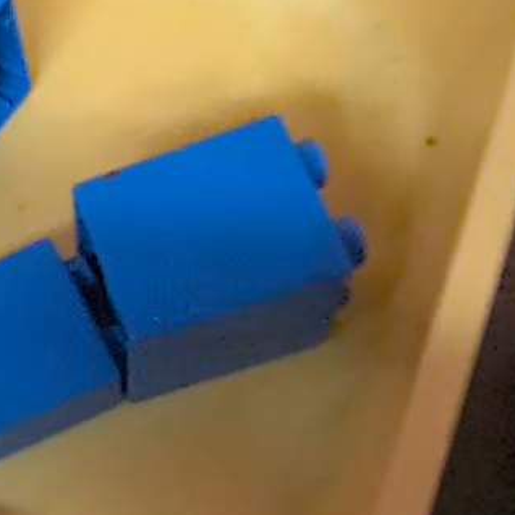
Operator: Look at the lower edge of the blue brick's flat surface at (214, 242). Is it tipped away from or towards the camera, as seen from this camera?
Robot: towards the camera
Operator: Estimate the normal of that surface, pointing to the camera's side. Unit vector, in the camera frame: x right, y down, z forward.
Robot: x=0.08, y=-0.45, z=-0.89
